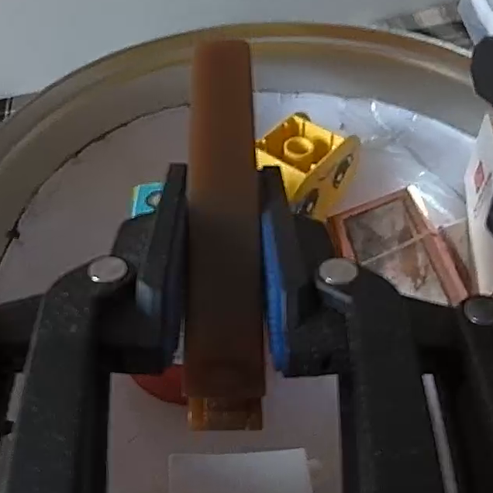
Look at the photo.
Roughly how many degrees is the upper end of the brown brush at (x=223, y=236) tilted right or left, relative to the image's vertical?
1° left

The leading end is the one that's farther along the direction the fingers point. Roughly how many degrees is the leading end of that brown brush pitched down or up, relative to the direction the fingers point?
36° up

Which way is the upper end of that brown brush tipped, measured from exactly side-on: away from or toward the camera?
away

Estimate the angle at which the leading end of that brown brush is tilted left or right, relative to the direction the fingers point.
1° left

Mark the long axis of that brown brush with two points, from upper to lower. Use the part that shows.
(x=219, y=39) and (x=228, y=430)

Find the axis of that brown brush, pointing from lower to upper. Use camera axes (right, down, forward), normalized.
(-0.04, -0.96, 0.28)

